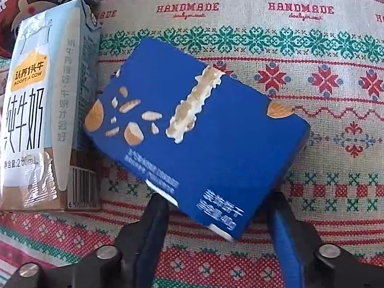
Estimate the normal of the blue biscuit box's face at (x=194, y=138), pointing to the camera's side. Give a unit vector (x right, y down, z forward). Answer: [-0.22, -0.22, -0.95]
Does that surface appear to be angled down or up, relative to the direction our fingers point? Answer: up
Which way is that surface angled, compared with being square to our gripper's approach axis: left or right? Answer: left
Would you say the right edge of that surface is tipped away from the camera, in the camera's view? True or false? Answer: false
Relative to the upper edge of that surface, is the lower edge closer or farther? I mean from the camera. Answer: closer
